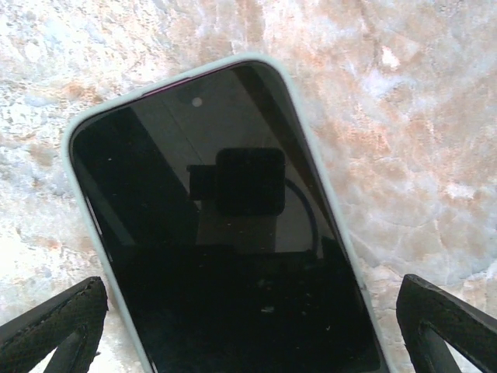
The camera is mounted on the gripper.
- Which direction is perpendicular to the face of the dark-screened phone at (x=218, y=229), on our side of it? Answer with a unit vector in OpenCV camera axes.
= [0.06, 0.01, -1.00]
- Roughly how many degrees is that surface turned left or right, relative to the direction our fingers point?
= right by 4°
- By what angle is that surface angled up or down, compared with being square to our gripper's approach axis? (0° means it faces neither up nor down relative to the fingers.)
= up by 26°
